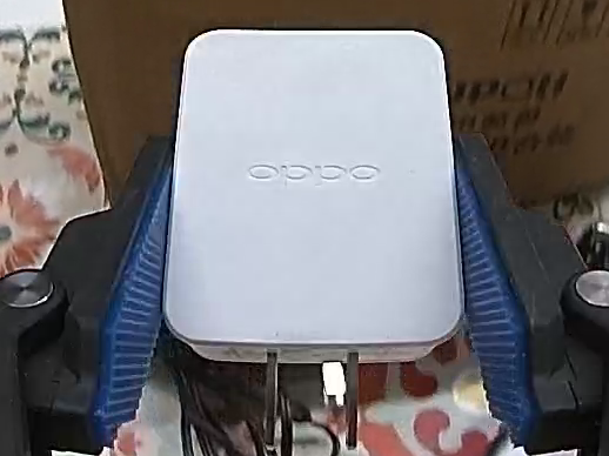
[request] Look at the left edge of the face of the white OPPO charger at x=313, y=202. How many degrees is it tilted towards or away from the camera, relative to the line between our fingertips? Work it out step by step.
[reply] Normal (right, down, forward): [0.03, -0.22, -0.98]
Line between the fingertips: [1.00, 0.00, 0.00]
Result: 1° towards the camera
